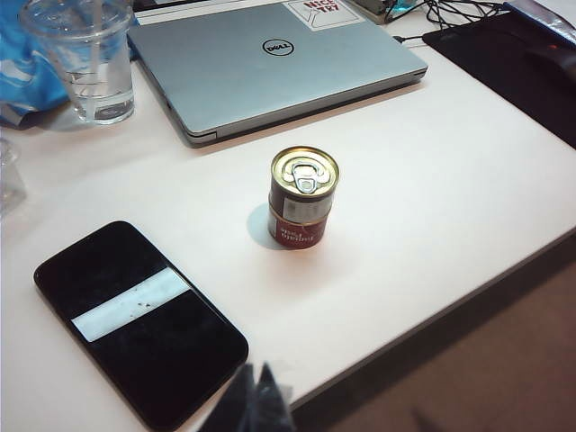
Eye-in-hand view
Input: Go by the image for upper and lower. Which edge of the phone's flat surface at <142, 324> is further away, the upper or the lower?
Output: the upper edge
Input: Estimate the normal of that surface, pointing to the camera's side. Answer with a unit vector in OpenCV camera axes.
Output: [0.09, -0.61, -0.79]
